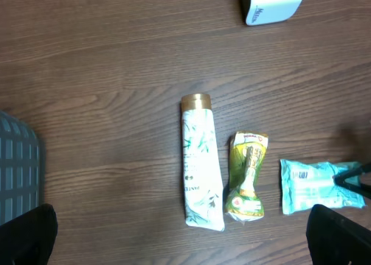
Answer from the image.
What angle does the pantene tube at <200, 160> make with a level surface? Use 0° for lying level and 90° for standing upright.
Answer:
1°
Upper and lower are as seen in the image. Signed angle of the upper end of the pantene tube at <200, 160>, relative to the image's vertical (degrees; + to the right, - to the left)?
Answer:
-5
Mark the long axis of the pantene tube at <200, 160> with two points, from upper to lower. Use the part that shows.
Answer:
<194, 94> and <206, 231>
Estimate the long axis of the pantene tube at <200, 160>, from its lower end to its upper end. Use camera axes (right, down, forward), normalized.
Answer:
(-0.08, -0.99, 0.13)
